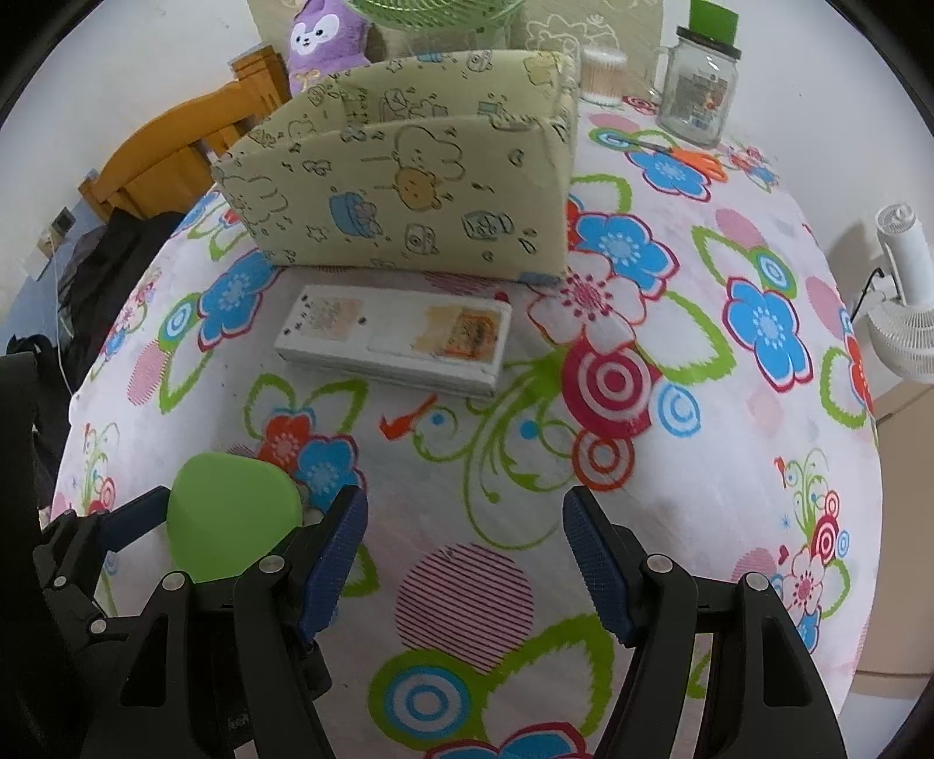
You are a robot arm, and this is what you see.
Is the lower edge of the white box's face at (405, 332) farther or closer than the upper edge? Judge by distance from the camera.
closer

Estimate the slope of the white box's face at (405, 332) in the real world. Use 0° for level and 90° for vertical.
1 degree

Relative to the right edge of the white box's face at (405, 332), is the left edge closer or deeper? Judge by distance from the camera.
deeper

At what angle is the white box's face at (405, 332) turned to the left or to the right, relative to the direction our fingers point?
9 degrees left

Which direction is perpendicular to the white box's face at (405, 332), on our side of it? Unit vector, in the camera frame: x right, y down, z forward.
x=-0.11, y=-0.43, z=-0.89

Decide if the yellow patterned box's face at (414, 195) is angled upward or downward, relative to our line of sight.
down

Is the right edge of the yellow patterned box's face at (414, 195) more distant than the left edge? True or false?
false

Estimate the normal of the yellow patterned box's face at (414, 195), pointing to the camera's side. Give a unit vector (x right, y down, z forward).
x=-0.25, y=0.87, z=-0.42

